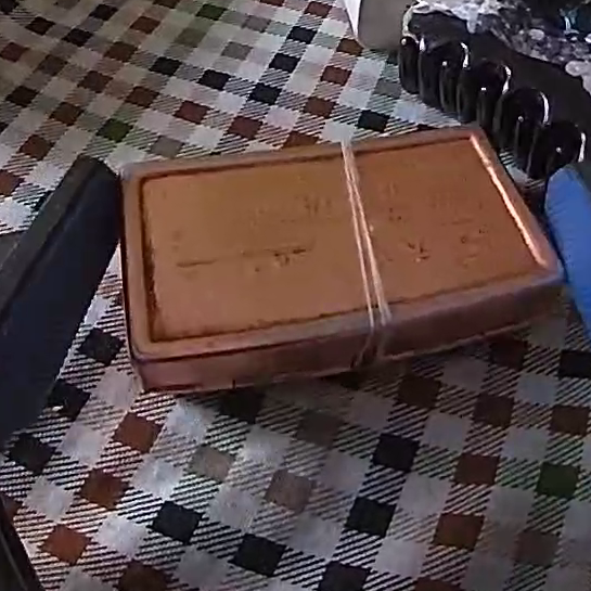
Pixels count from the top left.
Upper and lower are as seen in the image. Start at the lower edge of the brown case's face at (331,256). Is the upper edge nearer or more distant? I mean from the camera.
more distant
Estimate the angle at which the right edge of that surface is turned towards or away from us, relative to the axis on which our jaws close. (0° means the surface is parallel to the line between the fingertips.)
4 deg away
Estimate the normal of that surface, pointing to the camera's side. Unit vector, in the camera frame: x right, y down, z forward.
x=0.03, y=-0.51, z=-0.86
